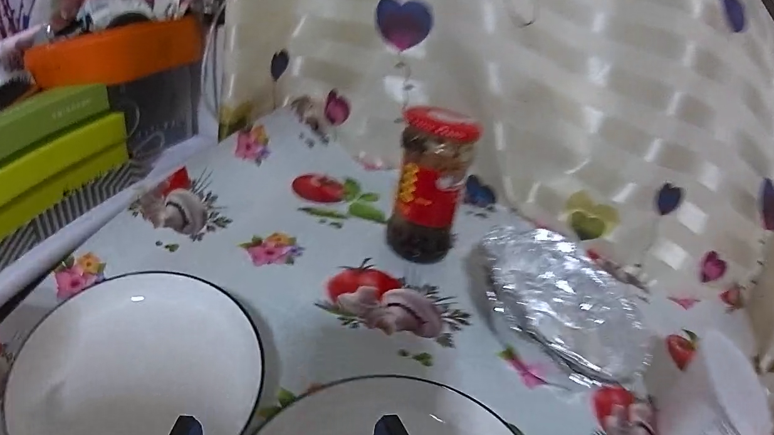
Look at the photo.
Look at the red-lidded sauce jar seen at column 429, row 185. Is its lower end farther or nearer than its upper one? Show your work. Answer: Ends: lower column 412, row 261; upper column 443, row 108
Axis, upper to lower (right, down, forward): [-0.16, 0.87, 0.47]
Result: Farther
